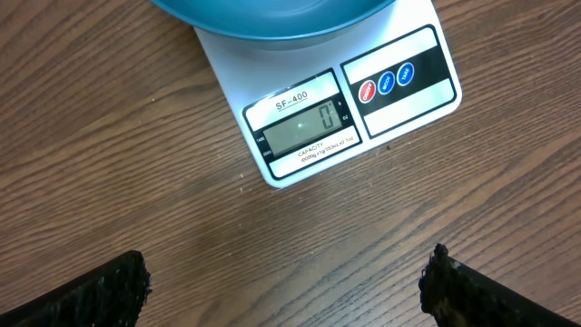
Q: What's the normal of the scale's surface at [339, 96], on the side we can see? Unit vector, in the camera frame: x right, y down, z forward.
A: [0.03, 0.15, -0.99]
